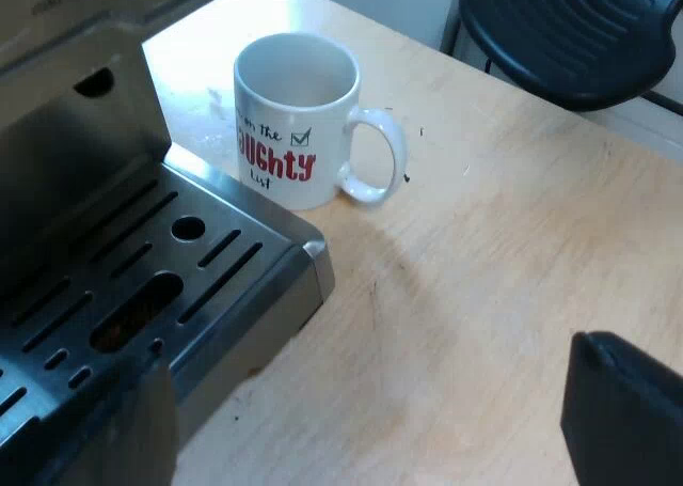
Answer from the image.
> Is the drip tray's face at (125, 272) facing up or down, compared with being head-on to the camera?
up
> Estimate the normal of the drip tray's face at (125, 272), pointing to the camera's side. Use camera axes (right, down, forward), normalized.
x=0.09, y=-0.62, z=-0.78
